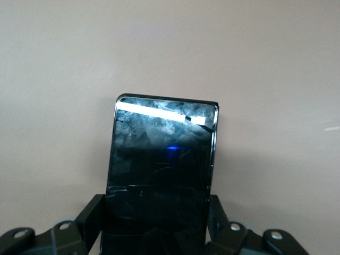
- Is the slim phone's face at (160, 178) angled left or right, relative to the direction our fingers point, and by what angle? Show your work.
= Normal (right, down, forward): x=-0.04, y=-0.04, z=-1.00
Fingers: x=0.00, y=-0.11, z=0.99
Result: left by 2 degrees
